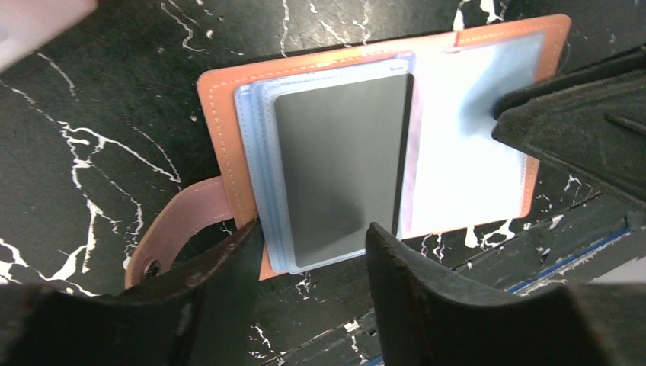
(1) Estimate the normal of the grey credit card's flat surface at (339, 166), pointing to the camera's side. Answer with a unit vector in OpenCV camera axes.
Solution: [0.32, 0.48, -0.82]
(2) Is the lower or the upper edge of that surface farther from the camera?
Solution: Lower.
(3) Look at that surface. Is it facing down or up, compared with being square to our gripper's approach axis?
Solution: Up.
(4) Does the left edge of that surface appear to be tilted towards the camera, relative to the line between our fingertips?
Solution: Yes.
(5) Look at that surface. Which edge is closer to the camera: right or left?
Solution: Left.
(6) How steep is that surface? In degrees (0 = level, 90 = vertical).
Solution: 3°.
